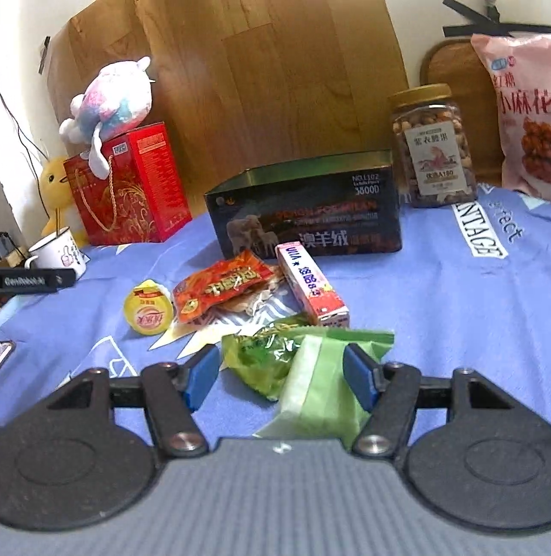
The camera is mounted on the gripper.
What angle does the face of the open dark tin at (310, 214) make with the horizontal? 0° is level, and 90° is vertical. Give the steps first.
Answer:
Normal (right, down, forward): (-0.34, 0.51, -0.79)
Up: (-0.27, -0.81, -0.52)
Result: 85°.
